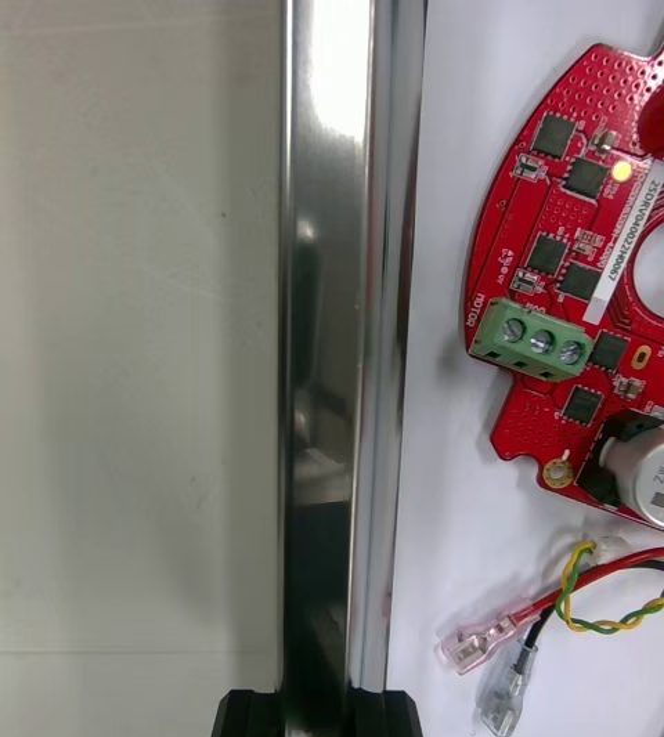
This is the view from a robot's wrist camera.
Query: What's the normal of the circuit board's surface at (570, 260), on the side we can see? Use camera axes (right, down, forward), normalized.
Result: [-0.06, 0.10, -0.99]
